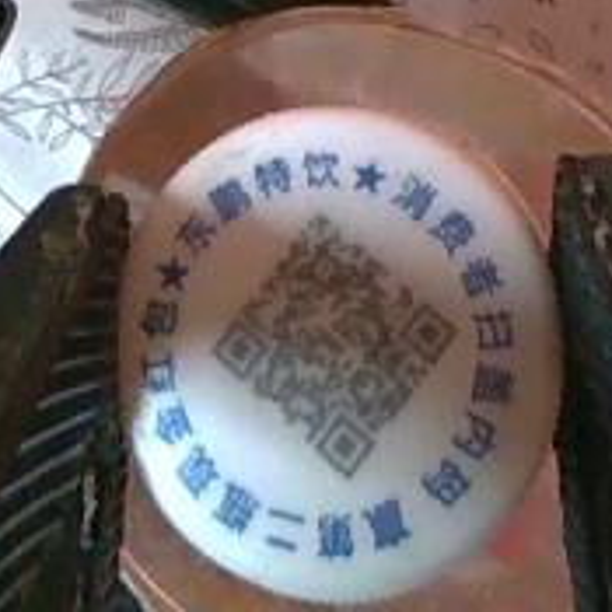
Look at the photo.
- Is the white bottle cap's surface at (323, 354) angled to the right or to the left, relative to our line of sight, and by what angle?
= 4° left
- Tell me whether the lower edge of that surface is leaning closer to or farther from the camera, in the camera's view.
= farther
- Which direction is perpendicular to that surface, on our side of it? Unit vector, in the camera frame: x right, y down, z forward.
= (-0.08, 0.15, -0.99)
